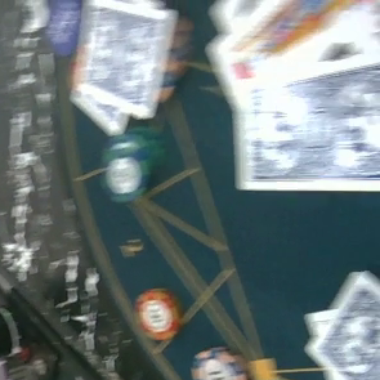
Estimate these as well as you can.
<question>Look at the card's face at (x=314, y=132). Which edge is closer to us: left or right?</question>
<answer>the right edge</answer>
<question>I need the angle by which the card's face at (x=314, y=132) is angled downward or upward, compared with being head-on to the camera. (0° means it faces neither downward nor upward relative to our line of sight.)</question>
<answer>downward by 5 degrees</answer>
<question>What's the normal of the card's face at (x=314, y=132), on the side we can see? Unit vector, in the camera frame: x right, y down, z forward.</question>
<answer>x=-0.68, y=0.15, z=-0.71</answer>
